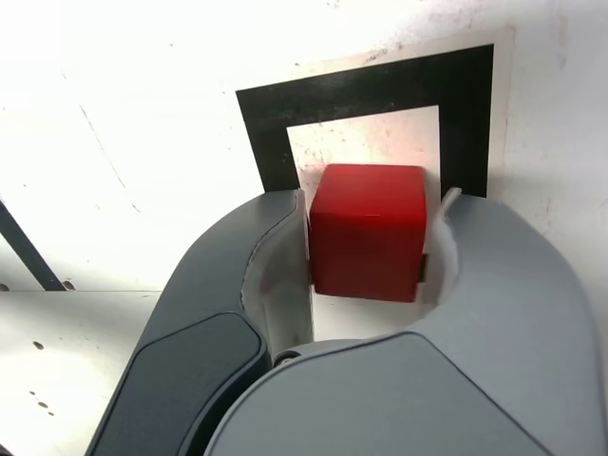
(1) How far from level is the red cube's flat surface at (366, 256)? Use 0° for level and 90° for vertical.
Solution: 8 degrees
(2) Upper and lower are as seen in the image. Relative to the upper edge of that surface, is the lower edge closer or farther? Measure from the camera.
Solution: farther
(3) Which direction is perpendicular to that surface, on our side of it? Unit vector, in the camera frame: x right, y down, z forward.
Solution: x=-0.20, y=0.43, z=-0.88
